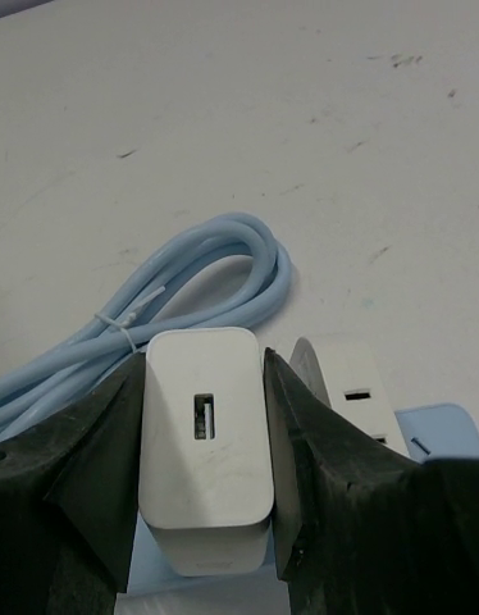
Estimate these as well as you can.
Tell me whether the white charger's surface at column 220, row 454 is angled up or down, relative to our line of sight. up
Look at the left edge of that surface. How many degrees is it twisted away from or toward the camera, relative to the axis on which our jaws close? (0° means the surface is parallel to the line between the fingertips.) 4 degrees toward
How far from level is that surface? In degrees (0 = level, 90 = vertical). 7 degrees
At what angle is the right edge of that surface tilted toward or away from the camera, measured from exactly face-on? 3 degrees away
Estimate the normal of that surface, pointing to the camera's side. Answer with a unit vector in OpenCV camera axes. x=0.09, y=-0.55, z=-0.83
